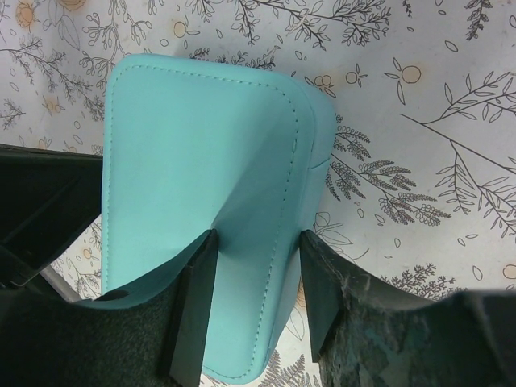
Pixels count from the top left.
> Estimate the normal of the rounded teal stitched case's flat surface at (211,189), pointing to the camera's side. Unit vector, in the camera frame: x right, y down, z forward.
(-0.38, 0.22, -0.90)
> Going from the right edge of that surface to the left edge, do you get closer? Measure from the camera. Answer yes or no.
No
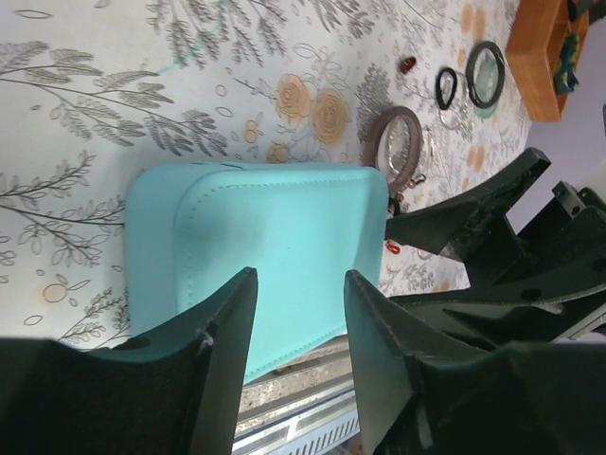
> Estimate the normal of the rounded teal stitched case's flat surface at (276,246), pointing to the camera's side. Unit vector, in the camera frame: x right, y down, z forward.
(0.72, 0.20, -0.67)
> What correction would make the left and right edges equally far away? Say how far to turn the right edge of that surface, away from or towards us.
Turn it 43° towards us
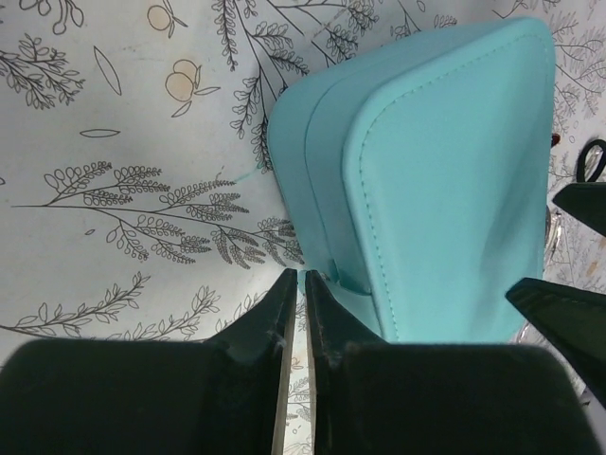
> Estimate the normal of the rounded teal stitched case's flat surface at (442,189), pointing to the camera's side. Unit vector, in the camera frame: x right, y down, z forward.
(0.51, 0.28, -0.81)
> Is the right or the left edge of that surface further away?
The right edge
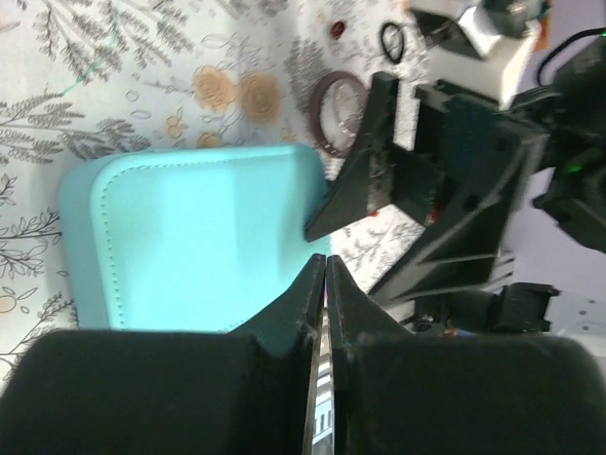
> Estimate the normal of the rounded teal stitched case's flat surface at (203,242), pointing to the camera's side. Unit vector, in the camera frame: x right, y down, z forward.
(0.68, 0.10, -0.72)
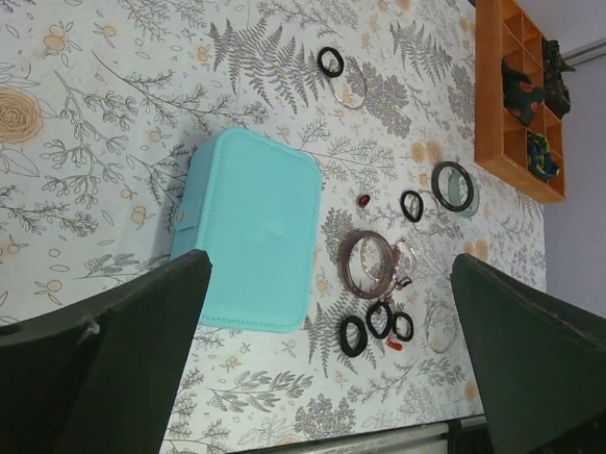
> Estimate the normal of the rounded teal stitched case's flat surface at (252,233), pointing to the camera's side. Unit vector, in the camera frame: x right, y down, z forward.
(0.61, -0.12, -0.78)
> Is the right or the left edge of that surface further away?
The right edge
